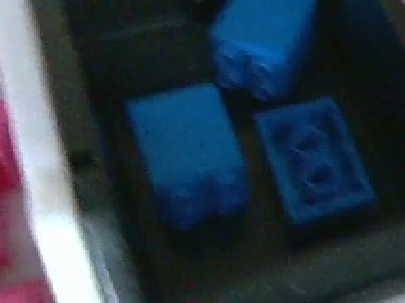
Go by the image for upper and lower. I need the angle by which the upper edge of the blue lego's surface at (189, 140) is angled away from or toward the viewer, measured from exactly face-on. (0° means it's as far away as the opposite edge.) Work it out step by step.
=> Normal (right, down, forward): [-0.13, -0.53, -0.84]
Result: away by 33°
